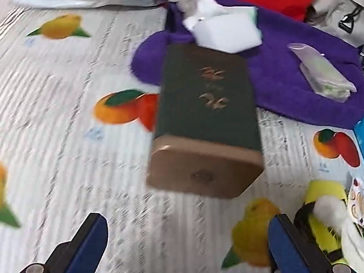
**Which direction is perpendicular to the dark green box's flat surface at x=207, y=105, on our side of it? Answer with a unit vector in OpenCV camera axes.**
(0.19, -0.56, -0.80)

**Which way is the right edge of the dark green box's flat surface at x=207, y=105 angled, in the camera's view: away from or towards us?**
Away from us

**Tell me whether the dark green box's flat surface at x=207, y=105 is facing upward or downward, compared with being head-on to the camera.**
Upward

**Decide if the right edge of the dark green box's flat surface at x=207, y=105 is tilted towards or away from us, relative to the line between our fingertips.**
Away from us

